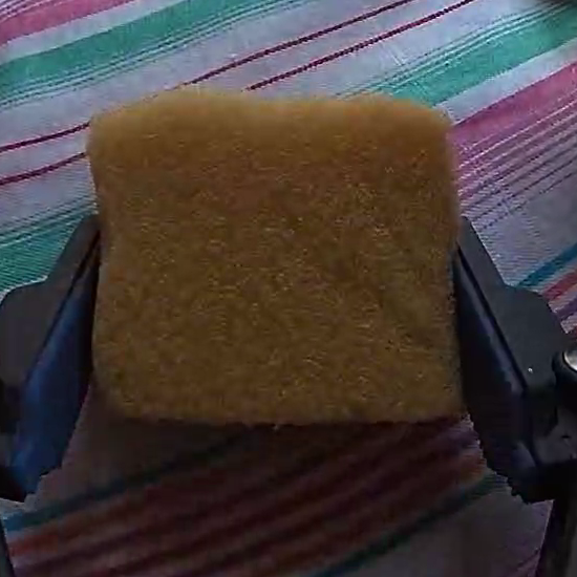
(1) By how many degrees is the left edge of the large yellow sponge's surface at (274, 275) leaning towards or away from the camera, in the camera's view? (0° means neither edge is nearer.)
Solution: Towards the camera by 2 degrees
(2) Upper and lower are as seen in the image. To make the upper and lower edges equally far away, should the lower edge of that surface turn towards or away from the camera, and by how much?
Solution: Turn it away from the camera by 2 degrees
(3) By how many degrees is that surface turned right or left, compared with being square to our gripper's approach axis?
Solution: Right by 2 degrees
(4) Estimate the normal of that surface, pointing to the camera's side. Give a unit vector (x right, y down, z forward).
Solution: (0.06, -0.01, -1.00)
